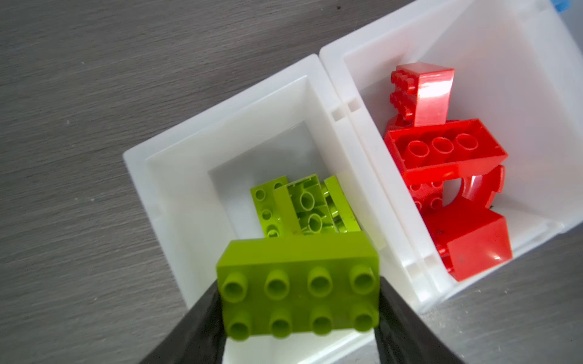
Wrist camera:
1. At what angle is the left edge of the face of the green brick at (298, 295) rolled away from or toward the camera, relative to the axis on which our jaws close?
0°
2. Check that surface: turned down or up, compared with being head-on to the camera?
down
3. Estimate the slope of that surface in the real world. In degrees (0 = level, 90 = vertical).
11°
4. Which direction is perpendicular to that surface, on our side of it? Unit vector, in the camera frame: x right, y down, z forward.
[-0.02, 0.18, -0.98]
